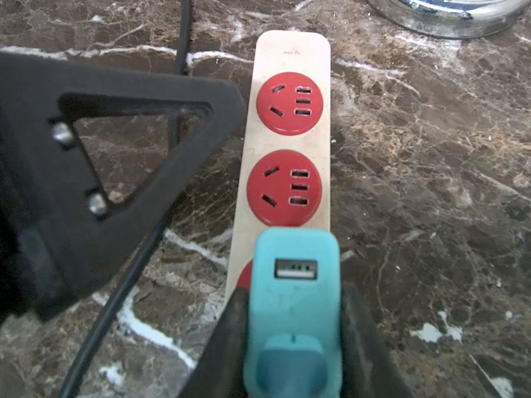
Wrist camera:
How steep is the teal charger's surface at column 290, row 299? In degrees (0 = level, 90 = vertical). 5 degrees
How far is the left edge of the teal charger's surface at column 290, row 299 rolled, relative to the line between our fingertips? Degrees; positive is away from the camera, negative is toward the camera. 0
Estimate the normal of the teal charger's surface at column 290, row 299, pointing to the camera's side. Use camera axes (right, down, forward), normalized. x=-0.08, y=-0.30, z=-0.95
